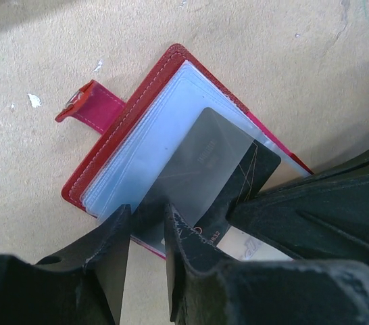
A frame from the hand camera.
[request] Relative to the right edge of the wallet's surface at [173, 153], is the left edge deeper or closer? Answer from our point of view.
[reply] Closer.
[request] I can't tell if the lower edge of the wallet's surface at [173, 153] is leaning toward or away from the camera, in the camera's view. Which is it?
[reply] Away.
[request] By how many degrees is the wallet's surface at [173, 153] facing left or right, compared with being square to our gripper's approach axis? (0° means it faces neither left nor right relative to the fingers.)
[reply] 10° right.
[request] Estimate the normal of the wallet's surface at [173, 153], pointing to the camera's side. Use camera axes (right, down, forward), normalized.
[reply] [0.24, 0.18, -0.95]
